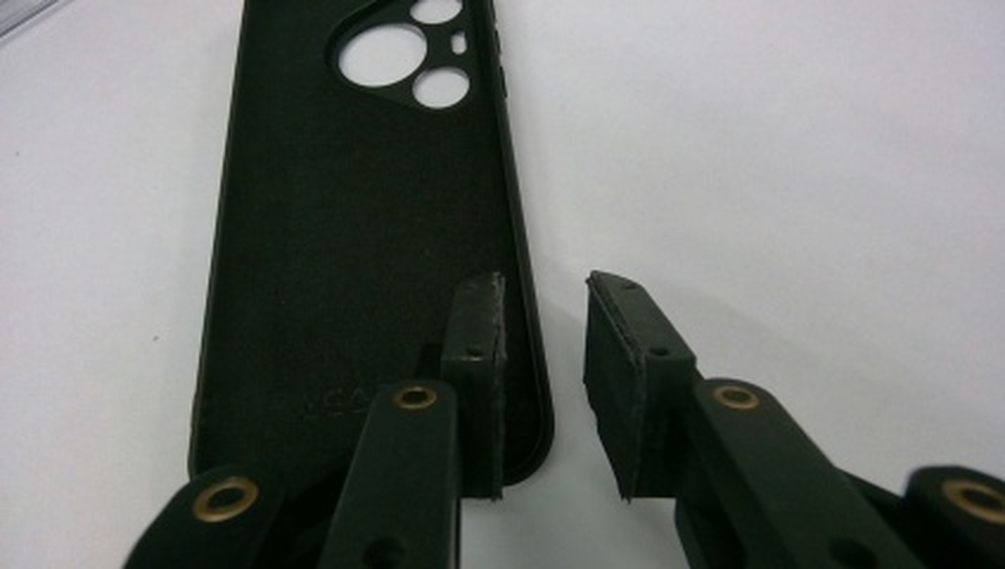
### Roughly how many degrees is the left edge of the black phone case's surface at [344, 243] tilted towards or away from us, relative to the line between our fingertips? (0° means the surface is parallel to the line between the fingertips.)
3° away

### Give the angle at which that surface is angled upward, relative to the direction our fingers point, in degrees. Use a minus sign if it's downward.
42

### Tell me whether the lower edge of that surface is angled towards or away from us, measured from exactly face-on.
towards

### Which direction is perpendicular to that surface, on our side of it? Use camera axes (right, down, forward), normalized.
[-0.05, -0.41, -0.91]

